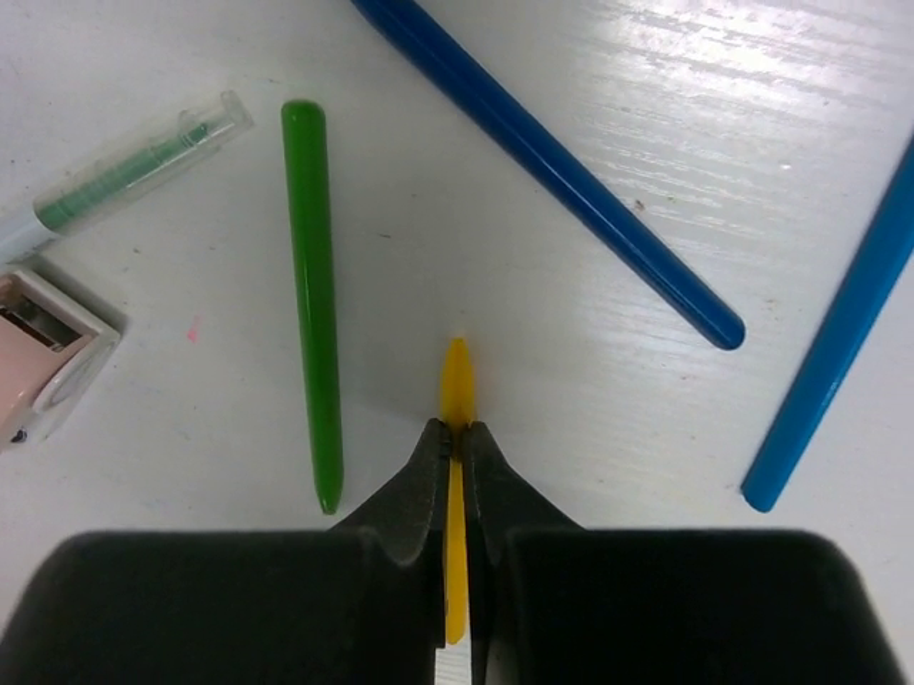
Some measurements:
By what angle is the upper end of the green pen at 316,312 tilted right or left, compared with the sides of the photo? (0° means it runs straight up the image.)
4° left

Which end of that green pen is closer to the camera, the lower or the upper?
Upper

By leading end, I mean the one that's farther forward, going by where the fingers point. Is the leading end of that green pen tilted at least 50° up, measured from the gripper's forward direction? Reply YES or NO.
YES

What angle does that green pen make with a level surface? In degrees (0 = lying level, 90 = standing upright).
1°

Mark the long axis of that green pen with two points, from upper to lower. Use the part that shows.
301,101 and 332,513

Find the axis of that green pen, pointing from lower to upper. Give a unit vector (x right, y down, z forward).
[0.05, -0.88, -0.48]

